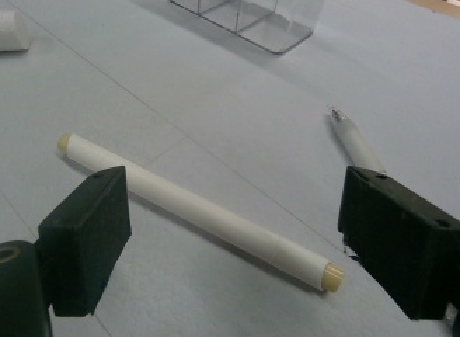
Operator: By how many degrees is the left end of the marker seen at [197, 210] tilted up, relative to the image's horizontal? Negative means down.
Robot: 28
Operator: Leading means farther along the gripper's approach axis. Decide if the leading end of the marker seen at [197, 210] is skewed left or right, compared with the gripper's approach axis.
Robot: left
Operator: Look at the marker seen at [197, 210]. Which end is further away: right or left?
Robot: the left end
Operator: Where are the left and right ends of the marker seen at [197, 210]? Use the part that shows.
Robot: [60, 137] and [340, 285]
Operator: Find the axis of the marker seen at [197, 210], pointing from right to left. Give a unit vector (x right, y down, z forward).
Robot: [-0.89, -0.42, 0.19]
